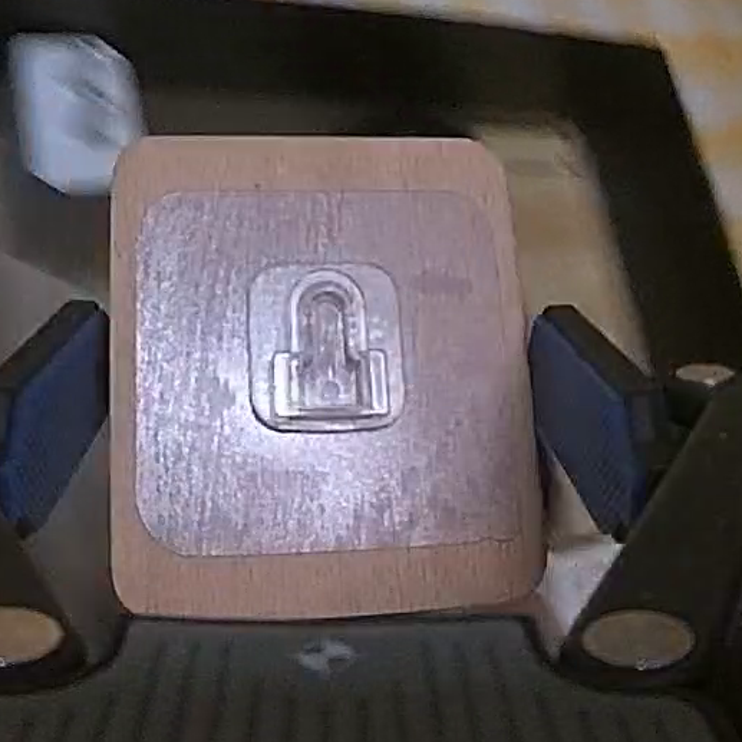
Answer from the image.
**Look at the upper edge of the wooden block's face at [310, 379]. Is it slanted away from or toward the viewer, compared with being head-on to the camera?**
Away from the viewer

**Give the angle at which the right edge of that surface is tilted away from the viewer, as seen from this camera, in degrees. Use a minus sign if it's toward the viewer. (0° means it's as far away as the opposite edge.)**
3

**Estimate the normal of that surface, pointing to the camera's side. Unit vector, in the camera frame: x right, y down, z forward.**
[0.11, -0.19, -0.98]

